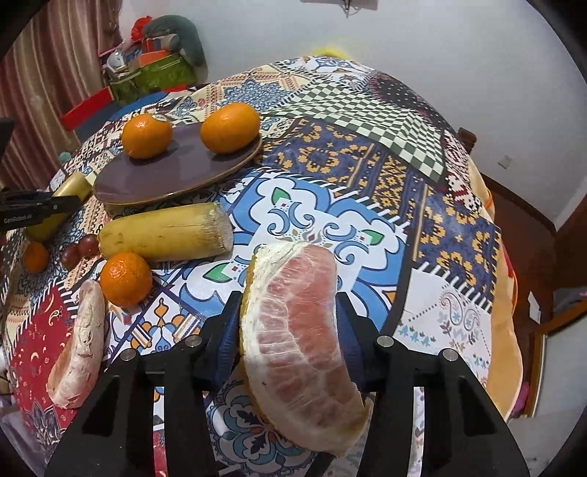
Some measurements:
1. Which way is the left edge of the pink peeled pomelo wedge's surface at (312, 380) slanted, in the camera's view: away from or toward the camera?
toward
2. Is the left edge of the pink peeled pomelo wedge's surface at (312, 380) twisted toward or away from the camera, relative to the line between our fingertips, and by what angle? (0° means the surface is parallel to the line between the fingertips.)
9° toward
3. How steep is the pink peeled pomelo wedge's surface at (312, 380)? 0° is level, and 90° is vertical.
10°
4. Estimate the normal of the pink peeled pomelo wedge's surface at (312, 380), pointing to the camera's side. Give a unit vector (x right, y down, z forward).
[0.19, -0.55, -0.81]
